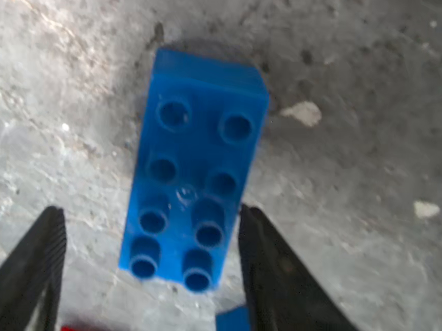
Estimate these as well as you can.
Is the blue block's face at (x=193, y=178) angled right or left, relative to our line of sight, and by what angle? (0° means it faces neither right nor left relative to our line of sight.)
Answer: 1° right
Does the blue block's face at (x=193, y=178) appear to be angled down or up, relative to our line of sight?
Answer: down
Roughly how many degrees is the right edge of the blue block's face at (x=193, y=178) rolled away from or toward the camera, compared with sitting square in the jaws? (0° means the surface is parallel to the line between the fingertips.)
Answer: 4° toward
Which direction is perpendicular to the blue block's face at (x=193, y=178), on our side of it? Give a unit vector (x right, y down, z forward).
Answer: x=0.09, y=0.59, z=-0.80
